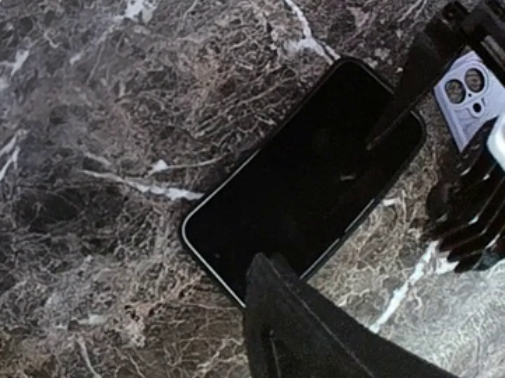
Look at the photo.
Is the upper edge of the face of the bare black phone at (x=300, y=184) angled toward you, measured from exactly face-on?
no
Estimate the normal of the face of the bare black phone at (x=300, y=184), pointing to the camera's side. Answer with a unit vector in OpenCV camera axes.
(0.07, -0.13, -0.99)
